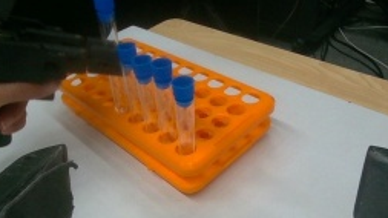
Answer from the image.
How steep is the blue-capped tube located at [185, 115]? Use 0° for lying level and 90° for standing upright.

84 degrees

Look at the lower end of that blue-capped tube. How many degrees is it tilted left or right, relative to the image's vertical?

right by 2 degrees

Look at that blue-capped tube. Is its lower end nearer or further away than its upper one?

further away

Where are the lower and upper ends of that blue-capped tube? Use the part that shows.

[186, 154] and [183, 75]

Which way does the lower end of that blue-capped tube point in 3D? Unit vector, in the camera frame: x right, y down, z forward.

[0.01, 0.75, 0.66]

